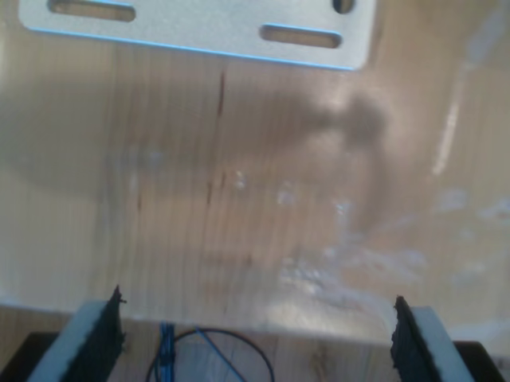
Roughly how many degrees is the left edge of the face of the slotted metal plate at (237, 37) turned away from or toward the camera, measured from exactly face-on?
0°
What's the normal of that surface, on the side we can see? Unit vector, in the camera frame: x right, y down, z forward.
[0.03, 0.16, -0.99]
